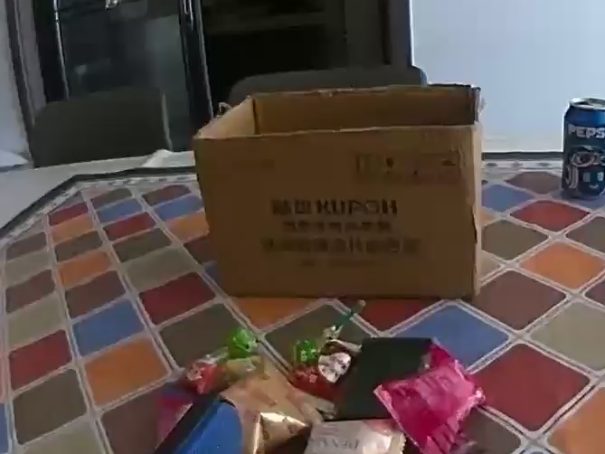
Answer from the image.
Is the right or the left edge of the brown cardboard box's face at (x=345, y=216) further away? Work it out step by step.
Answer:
Normal (right, down, forward): x=-0.28, y=0.47, z=-0.84
Result: The left edge
